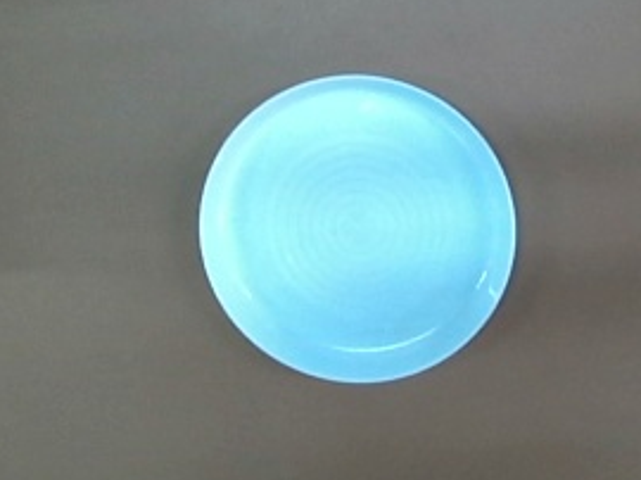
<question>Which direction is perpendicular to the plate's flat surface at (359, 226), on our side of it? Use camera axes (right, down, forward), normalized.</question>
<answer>x=-0.13, y=0.25, z=-0.96</answer>
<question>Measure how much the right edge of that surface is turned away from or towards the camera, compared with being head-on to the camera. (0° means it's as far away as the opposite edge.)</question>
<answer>towards the camera by 6 deg</answer>
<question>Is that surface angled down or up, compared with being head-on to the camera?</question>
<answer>down</answer>
